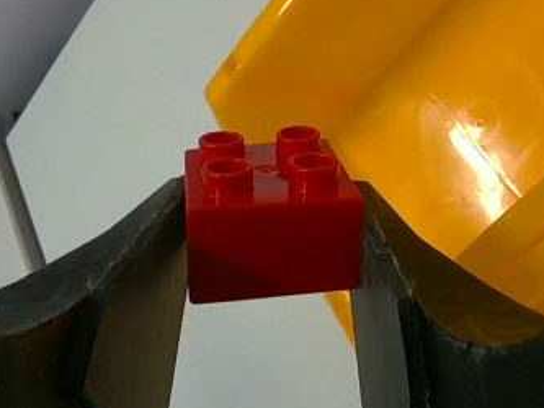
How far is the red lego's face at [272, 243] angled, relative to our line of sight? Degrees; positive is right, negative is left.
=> 6
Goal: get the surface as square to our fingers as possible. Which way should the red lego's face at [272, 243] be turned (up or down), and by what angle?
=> Turn it 30° down
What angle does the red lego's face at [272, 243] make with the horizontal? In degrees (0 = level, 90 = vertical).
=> 53°
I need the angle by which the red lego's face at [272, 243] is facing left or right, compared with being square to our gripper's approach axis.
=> 9° right
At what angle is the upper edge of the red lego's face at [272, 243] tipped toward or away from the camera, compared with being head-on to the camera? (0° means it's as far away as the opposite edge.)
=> 31° toward
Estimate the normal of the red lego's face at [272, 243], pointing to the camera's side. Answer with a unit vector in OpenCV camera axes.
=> [0.09, 0.46, -0.88]
